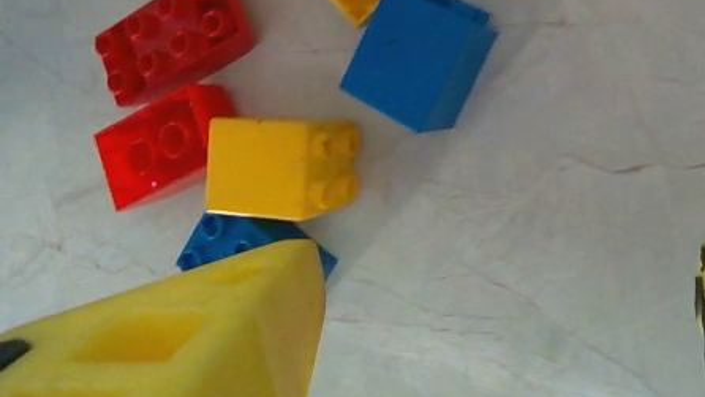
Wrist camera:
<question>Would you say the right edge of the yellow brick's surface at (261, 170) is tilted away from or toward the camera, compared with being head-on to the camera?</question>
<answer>Toward.</answer>
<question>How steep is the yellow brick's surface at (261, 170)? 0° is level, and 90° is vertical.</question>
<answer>0°.</answer>
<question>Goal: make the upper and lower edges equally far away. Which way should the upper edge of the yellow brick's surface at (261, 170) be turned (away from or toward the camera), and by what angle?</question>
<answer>Turn it 6° away from the camera.</answer>
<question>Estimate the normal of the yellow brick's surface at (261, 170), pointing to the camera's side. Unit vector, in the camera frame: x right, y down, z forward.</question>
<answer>(-0.47, 0.14, -0.87)</answer>
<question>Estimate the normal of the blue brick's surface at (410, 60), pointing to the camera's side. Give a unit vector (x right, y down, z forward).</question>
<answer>(-0.46, 0.15, -0.87)</answer>
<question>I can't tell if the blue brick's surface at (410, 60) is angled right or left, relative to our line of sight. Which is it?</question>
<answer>Left.</answer>
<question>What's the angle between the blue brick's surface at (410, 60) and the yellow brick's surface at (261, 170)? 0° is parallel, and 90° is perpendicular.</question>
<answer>1°.</answer>
